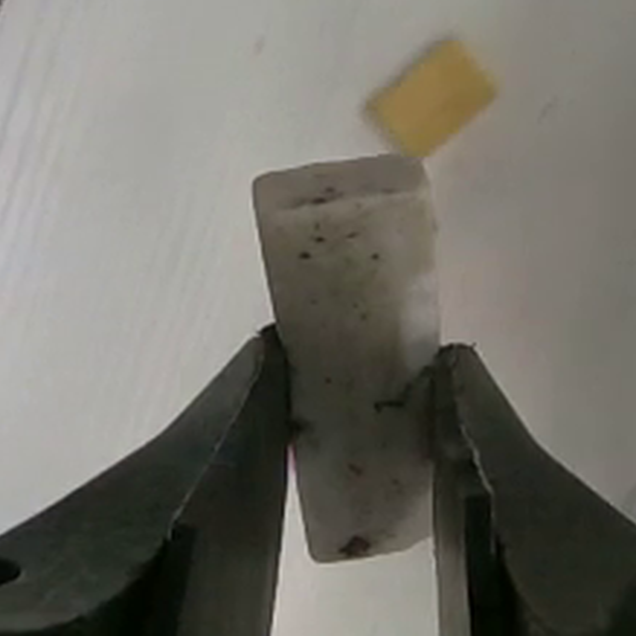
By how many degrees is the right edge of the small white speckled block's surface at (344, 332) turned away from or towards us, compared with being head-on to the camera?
Towards by 2 degrees.
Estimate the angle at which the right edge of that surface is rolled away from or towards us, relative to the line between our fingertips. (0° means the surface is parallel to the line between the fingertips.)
Away by 1 degree.
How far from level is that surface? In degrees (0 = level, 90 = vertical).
20 degrees.
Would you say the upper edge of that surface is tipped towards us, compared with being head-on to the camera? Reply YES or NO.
YES
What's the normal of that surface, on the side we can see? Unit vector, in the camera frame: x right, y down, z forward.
[-0.06, 0.42, -0.91]
